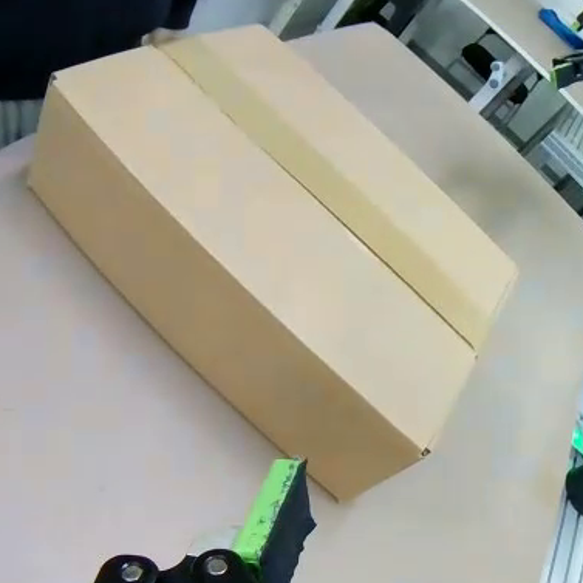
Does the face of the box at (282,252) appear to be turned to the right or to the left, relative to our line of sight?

right

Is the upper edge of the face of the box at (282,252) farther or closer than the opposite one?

farther

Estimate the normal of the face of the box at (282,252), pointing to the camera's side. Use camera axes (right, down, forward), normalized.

x=0.43, y=-0.55, z=-0.72

